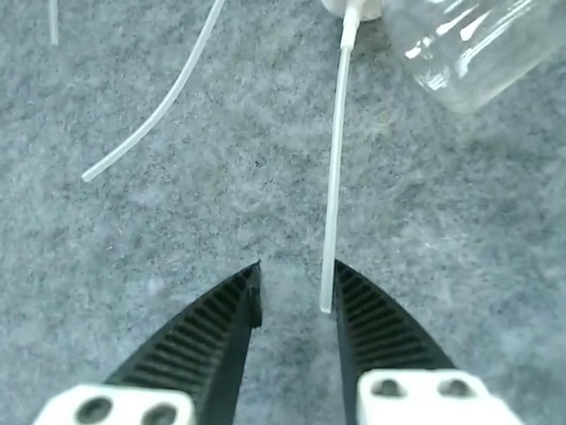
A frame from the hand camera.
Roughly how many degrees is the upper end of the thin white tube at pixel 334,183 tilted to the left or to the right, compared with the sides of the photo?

to the right by 4 degrees

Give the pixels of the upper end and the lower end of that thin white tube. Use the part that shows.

344,46 and 325,312

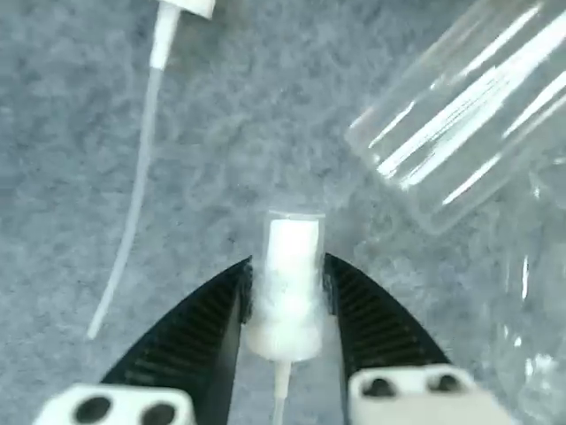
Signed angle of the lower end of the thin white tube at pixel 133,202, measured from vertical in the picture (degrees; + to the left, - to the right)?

13

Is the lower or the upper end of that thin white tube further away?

the lower end

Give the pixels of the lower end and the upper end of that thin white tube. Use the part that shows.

102,339 and 163,70

